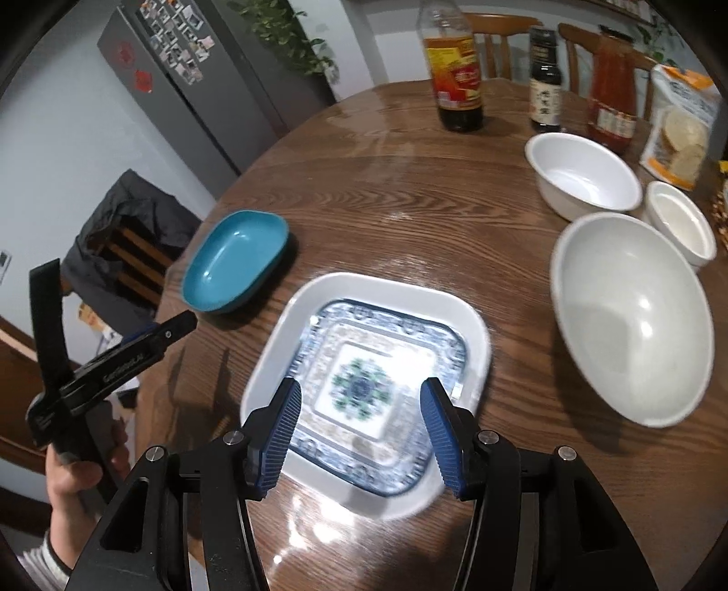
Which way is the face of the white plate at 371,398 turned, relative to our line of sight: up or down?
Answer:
Up.
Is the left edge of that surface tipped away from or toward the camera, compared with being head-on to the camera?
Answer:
Away from the camera.
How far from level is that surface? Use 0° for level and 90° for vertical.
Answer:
1°.
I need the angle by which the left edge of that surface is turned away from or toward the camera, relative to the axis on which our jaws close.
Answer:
Away from the camera by 18°.
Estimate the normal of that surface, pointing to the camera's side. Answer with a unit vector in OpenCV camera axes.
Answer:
(-0.30, -0.49, -0.82)
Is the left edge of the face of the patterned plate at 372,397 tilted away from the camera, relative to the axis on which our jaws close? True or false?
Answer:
True.
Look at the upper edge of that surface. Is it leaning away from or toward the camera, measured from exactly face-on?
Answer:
Away from the camera.
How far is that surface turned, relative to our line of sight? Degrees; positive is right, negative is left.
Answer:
-16
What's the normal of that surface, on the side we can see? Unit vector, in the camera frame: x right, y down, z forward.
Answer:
(-0.29, -0.49, -0.82)
